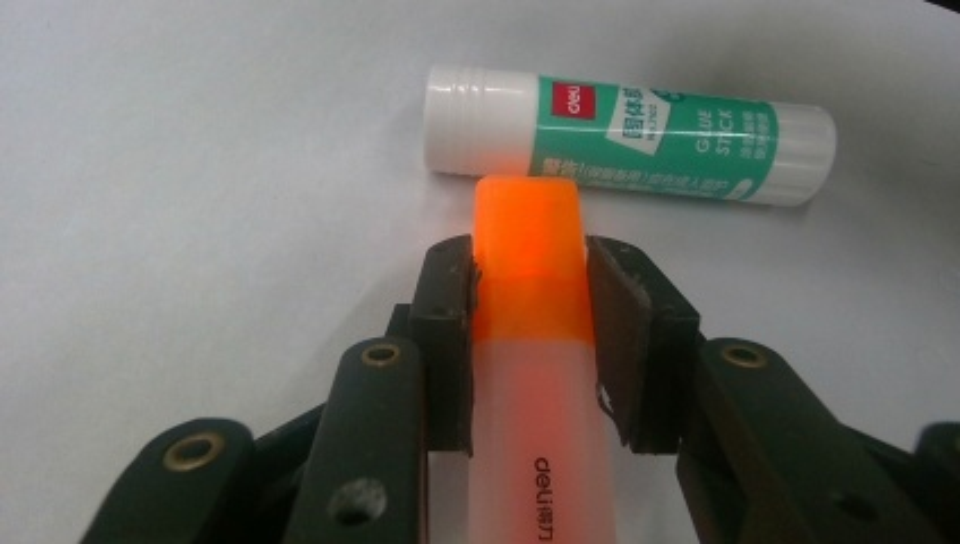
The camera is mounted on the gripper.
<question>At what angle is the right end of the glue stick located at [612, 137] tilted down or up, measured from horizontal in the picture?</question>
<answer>8 degrees down</answer>
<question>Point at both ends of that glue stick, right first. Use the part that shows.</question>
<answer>[829, 168] and [426, 112]</answer>
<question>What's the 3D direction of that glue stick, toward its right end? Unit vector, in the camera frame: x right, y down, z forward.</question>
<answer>x=0.99, y=0.12, z=0.05</answer>
